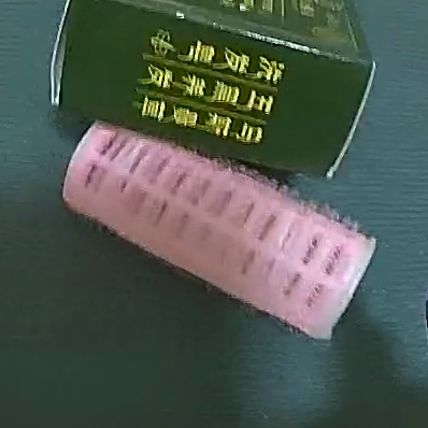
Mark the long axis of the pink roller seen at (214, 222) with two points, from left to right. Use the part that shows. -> (75, 150) and (355, 290)
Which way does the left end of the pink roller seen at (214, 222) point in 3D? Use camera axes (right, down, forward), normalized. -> (-0.89, -0.45, 0.10)
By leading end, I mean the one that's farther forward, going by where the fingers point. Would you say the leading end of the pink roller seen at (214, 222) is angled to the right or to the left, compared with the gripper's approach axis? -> Left.
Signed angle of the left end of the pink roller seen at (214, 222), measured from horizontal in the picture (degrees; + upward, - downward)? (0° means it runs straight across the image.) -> 26
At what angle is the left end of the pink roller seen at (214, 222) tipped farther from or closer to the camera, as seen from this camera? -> Farther by 5 degrees.
